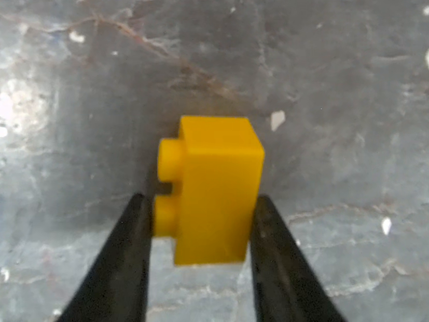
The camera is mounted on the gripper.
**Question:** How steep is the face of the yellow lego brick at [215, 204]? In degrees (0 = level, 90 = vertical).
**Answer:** 3°

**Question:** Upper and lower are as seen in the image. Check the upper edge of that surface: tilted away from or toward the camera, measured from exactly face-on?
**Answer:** toward

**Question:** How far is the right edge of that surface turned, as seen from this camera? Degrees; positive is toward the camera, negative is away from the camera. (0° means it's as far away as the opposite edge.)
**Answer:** -11

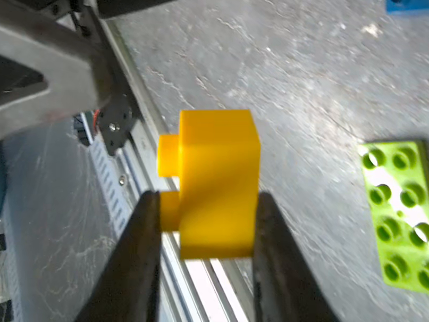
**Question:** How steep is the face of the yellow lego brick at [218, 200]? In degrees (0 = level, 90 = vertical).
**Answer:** 52°

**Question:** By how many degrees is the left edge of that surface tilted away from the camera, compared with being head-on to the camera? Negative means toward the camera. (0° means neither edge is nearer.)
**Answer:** -2

